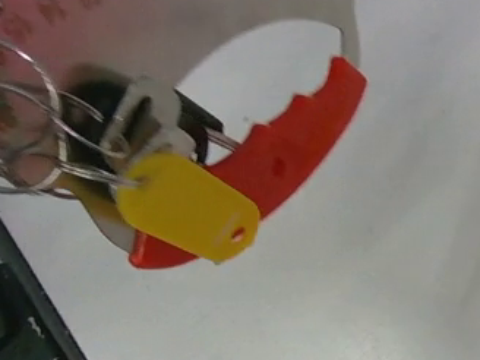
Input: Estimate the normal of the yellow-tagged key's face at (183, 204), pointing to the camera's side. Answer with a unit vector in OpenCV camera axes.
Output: x=0.45, y=0.34, z=-0.82
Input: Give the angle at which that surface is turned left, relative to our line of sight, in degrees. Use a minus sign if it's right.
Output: -25
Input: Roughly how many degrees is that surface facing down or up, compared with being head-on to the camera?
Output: 23° down
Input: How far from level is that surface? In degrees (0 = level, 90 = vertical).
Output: 74°
